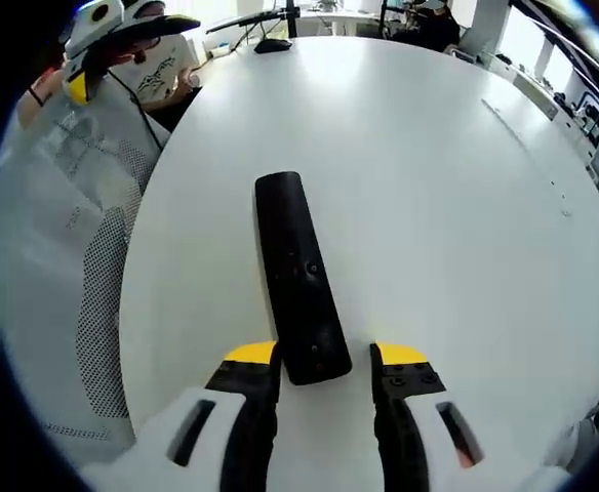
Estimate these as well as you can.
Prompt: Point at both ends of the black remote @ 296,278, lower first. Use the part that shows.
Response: 322,381 and 275,173

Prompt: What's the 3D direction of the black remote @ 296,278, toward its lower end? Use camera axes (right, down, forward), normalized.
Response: (0.20, 0.88, -0.43)

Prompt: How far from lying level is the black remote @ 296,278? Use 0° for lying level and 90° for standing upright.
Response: 0°

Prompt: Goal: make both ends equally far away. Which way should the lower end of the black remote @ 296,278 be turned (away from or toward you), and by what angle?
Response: turn it away from me by 23°

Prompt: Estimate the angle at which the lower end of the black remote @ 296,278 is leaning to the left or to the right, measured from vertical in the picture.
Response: right by 13°

